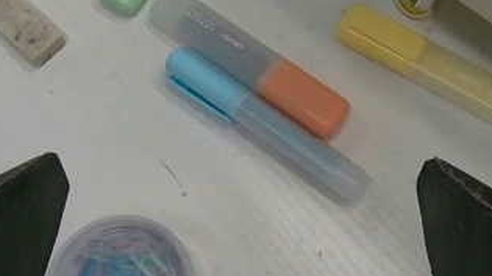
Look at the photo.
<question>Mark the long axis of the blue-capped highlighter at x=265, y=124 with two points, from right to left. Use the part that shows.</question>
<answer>x=364, y=191 and x=168, y=57</answer>
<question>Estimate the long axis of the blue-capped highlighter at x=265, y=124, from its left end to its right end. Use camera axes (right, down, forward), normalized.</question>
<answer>[0.82, 0.57, -0.11]</answer>
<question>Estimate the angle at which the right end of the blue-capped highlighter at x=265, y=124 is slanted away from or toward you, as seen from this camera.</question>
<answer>6° toward me</answer>
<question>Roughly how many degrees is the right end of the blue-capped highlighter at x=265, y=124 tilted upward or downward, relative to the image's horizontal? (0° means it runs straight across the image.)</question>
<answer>34° downward</answer>
